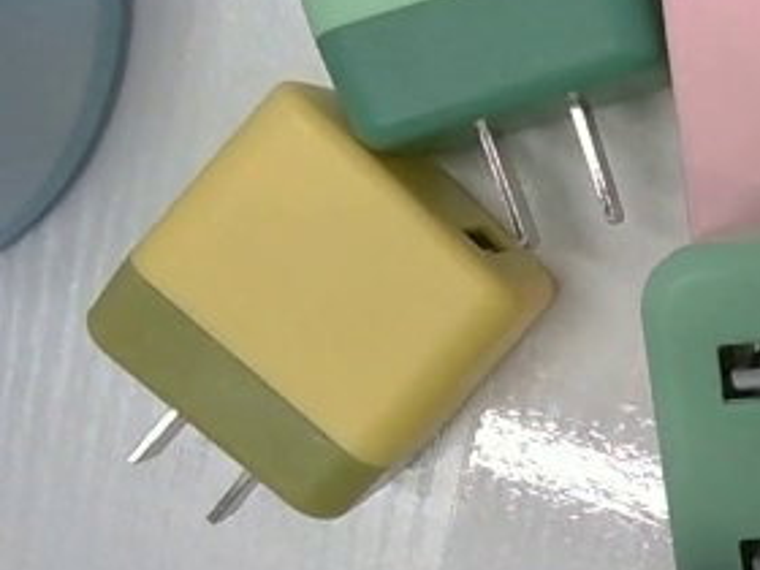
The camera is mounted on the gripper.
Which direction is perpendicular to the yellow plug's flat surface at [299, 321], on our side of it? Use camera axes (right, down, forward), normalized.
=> (-0.34, 0.13, -0.93)
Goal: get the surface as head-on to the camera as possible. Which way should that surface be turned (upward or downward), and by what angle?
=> Turn it up by 10°.
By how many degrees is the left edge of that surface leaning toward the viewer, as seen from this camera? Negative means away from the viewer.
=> -23
